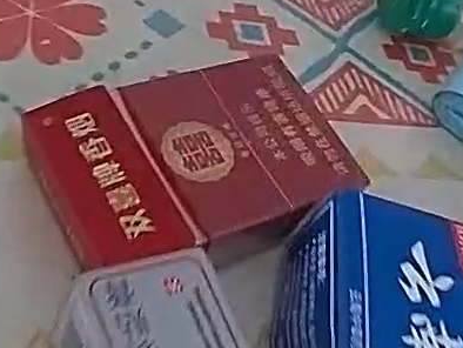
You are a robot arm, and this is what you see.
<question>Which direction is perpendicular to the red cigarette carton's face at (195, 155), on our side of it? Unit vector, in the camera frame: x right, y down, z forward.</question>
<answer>(0.33, -0.58, -0.74)</answer>
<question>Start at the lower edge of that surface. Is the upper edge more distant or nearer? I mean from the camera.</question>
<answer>More distant.</answer>
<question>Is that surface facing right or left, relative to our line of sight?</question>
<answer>Right.</answer>
